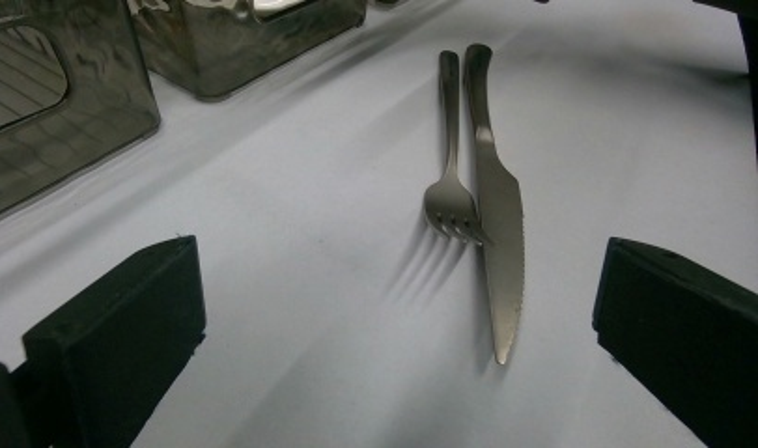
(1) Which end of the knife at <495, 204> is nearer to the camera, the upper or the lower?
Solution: Lower
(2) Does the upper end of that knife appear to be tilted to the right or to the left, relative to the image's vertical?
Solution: Left
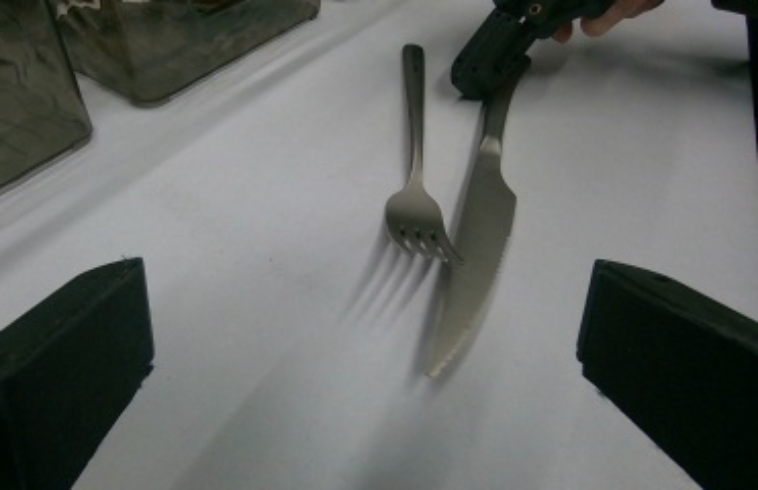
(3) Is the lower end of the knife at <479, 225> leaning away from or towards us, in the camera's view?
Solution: Towards
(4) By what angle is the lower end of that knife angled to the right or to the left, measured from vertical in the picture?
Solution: Left by 9 degrees
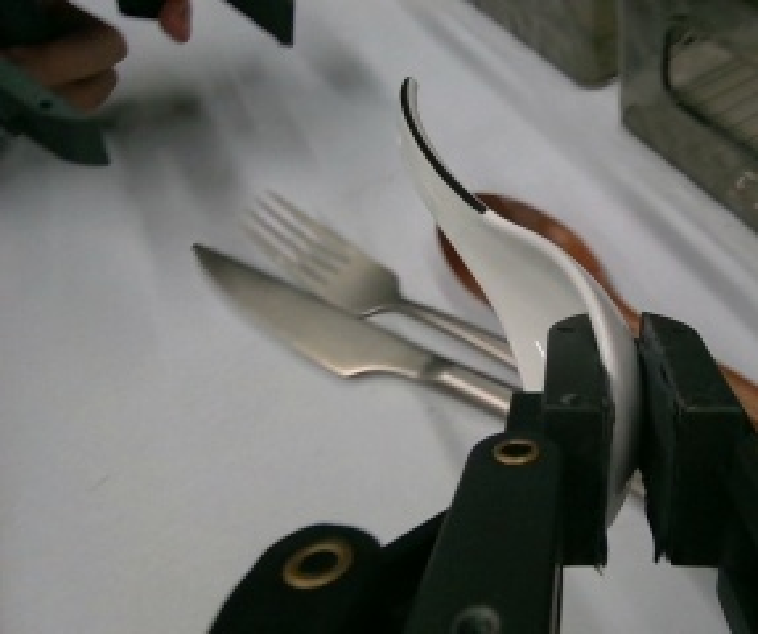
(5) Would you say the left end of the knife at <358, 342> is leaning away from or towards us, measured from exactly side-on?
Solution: Away
